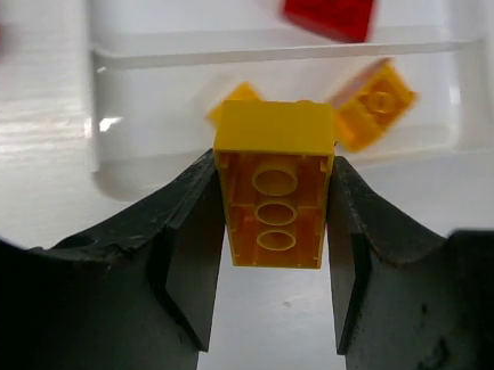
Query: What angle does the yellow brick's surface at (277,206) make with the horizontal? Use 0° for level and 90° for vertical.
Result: 48°
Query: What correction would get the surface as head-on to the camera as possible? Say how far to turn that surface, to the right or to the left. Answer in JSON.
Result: {"turn": "right", "degrees": 6}
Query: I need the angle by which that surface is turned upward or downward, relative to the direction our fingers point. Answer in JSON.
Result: {"direction": "up", "degrees": 11}
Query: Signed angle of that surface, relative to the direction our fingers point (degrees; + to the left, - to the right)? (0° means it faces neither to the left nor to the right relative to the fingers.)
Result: 2
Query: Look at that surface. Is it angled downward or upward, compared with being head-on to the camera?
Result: Down
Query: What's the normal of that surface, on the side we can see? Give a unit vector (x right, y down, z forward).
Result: x=-0.11, y=0.75, z=-0.65
